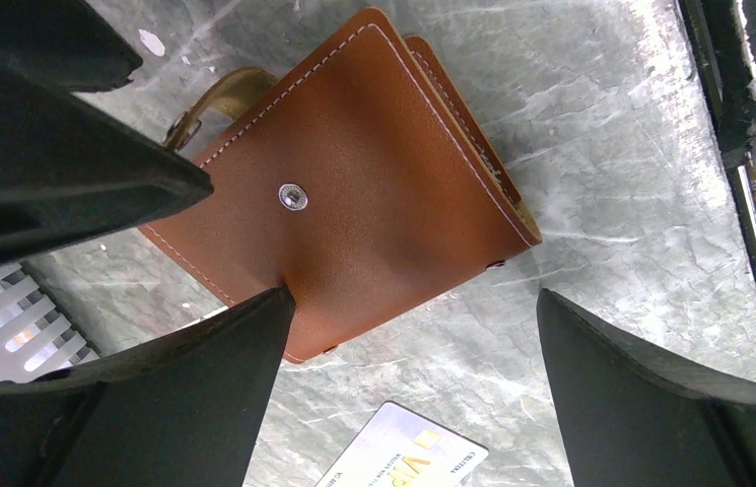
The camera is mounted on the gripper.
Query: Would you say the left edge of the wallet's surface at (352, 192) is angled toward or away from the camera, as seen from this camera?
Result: Away
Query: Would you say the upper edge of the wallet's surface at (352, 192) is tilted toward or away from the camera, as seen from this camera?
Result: Toward
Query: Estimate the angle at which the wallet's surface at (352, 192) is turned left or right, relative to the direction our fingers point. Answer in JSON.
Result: {"direction": "left", "degrees": 7}
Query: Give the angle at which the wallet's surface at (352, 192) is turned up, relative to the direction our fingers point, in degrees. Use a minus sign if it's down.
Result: 20
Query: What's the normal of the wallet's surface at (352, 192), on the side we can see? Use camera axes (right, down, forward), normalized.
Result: x=-0.22, y=0.51, z=-0.83
